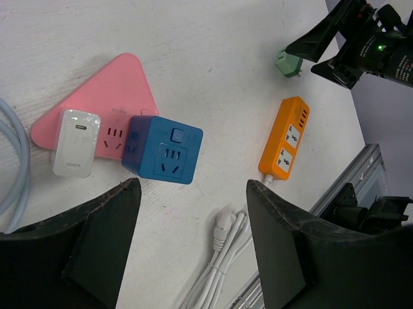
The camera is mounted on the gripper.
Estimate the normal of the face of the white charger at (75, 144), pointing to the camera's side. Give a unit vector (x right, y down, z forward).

[0.51, 0.15, -0.85]

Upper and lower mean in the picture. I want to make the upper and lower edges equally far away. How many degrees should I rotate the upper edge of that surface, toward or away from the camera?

Turn it away from the camera by 7°

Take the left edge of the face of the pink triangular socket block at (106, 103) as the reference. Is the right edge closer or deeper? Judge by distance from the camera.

Deeper

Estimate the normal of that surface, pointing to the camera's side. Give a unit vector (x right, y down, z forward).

[0.54, 0.15, -0.83]

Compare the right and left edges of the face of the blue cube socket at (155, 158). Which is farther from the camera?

Right

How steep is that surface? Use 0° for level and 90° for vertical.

9°

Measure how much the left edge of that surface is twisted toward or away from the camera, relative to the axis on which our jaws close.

Toward by 33°

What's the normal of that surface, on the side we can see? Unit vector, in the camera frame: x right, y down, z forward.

[0.56, 0.12, -0.82]

